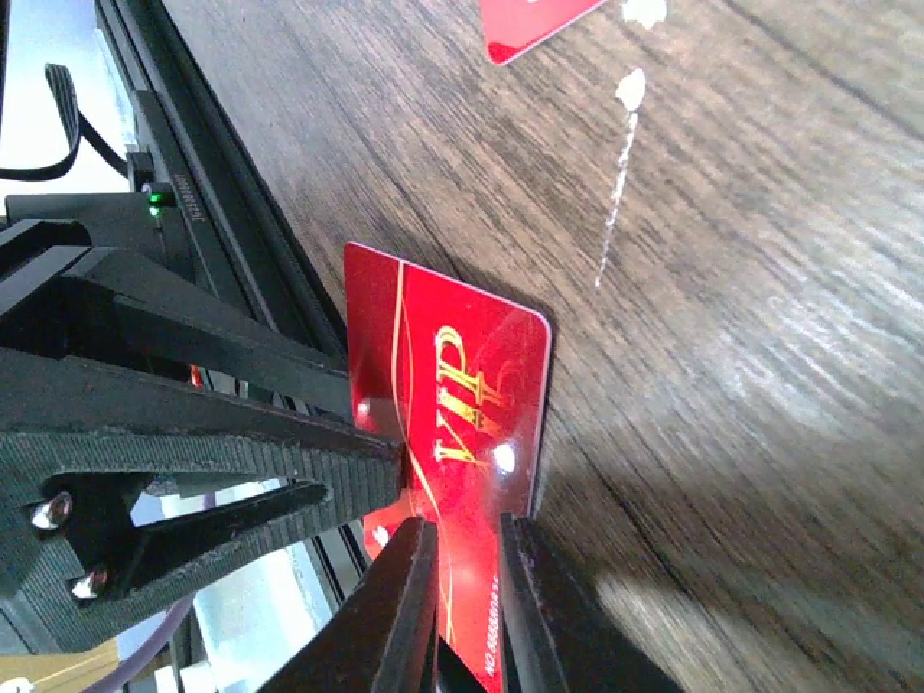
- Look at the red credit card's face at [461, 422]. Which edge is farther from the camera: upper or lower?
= the lower edge
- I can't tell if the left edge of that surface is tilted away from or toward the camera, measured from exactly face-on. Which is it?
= away from the camera
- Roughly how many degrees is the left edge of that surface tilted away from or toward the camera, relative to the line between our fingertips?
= away from the camera by 50°
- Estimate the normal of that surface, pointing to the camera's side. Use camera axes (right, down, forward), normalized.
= [-0.77, 0.19, -0.61]
